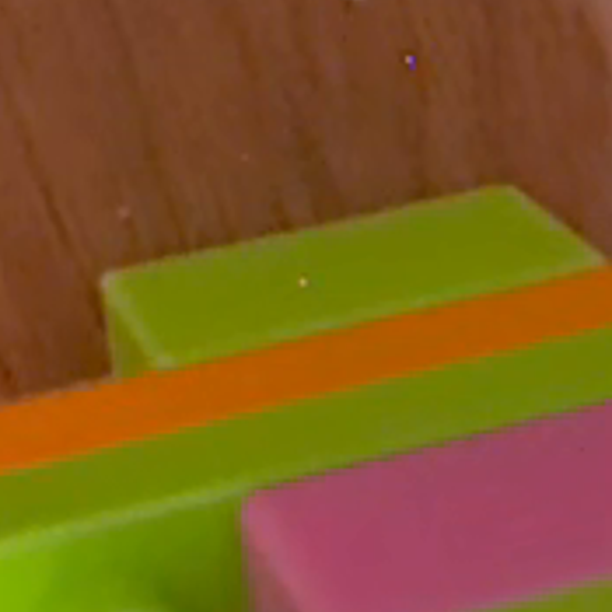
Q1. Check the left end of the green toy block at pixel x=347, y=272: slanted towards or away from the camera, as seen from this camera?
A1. towards the camera

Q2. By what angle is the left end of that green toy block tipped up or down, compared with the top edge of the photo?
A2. down by 13 degrees

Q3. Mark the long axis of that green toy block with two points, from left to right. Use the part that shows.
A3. x=105, y=327 and x=590, y=217

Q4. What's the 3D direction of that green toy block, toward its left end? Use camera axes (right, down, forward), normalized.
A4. (-0.95, 0.20, -0.25)

